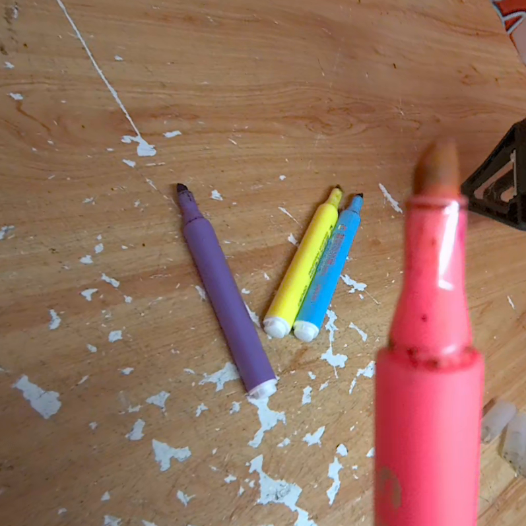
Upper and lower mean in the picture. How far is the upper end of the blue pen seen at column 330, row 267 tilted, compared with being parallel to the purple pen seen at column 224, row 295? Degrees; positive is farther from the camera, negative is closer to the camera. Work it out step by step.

Ends: upper column 360, row 194; lower column 301, row 339
Axis, lower to upper (right, down, forward): [0.40, -0.72, 0.57]
Other ends: upper column 179, row 183; lower column 265, row 397
Other axis, lower to upper: [-0.36, -0.86, 0.35]
Result: 21

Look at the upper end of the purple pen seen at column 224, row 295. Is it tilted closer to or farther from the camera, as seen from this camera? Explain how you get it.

Ends: upper column 179, row 183; lower column 265, row 397
Axis, lower to upper (right, down, forward): [-0.36, -0.86, 0.35]
Result: farther

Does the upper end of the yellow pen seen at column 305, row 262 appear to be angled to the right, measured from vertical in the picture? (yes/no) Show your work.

Ends: upper column 339, row 187; lower column 270, row 336
Result: yes

